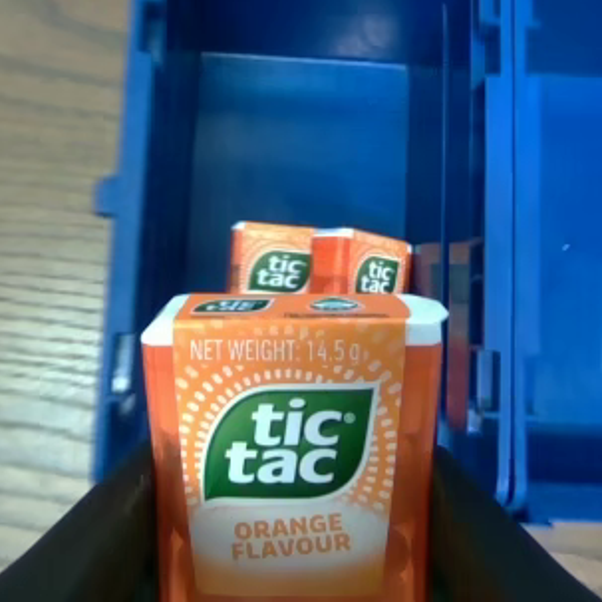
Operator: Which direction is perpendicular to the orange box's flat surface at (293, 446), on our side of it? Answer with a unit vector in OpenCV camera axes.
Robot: x=0.00, y=0.21, z=-0.98
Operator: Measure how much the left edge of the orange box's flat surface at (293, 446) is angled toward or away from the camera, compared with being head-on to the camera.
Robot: Away from the camera by 1°.
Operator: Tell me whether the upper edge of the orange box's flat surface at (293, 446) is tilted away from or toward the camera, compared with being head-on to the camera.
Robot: Toward the camera.
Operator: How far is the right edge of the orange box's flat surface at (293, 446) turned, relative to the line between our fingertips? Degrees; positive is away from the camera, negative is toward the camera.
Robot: 2
